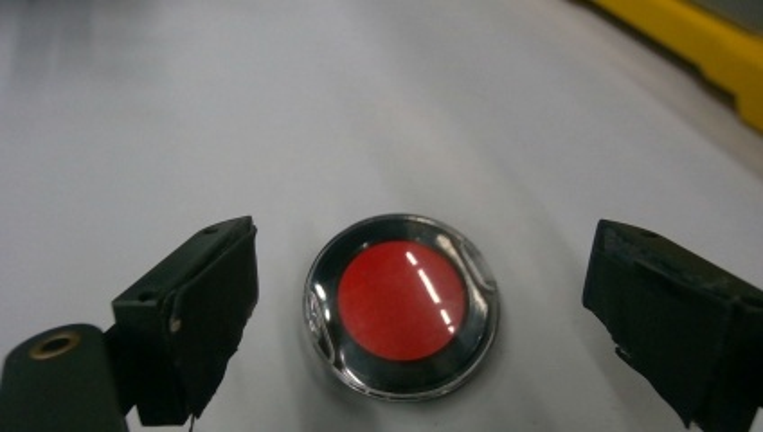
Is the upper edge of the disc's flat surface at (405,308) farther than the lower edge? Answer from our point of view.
Yes.
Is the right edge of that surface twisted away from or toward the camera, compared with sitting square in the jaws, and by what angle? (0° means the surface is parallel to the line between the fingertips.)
2 deg toward.
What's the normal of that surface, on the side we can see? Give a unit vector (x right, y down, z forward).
(-0.02, -0.55, -0.83)
